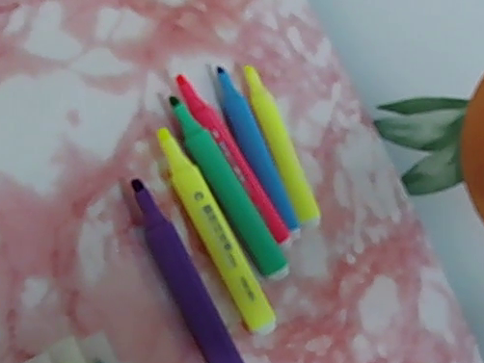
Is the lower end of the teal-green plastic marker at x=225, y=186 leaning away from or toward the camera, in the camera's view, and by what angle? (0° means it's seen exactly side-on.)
Away by 5°.
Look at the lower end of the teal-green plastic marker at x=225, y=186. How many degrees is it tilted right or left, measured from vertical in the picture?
Right by 30°.
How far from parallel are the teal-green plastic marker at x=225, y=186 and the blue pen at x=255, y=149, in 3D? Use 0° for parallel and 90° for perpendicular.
15°.
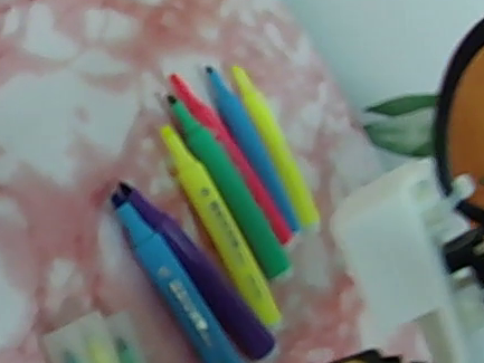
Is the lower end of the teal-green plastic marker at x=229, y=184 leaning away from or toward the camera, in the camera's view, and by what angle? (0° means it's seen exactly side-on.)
Away by 2°.
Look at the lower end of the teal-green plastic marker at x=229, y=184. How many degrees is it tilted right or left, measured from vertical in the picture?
Right by 32°.
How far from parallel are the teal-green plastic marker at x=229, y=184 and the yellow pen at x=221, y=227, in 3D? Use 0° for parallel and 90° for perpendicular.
6°.
